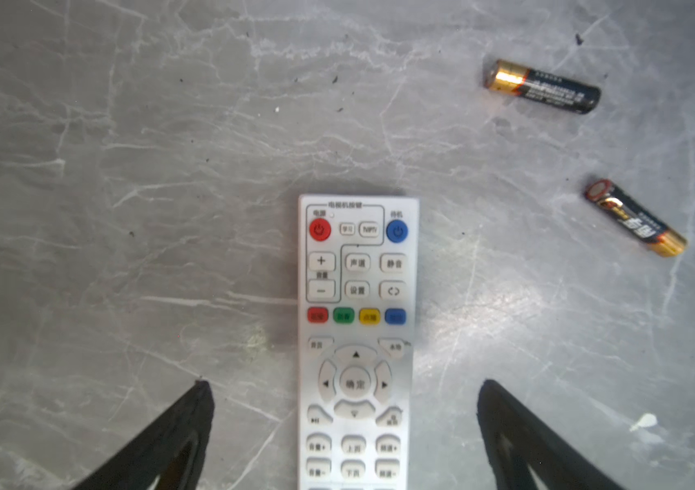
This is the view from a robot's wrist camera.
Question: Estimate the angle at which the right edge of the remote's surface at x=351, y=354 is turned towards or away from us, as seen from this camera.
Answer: 0°

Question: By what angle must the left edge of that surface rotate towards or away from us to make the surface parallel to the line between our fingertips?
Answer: turn it 1° towards us

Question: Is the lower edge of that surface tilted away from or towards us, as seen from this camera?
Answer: away

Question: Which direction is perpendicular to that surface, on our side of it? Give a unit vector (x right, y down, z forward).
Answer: [-0.01, 0.14, -0.99]

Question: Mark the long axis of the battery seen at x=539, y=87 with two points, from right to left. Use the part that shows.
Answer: x=597, y=103 and x=488, y=72

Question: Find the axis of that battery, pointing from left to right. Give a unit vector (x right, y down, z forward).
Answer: [0.96, 0.27, -0.01]

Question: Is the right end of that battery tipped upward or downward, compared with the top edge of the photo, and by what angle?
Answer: 16° down

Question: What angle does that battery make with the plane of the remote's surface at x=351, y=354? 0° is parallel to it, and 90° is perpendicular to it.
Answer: 2°

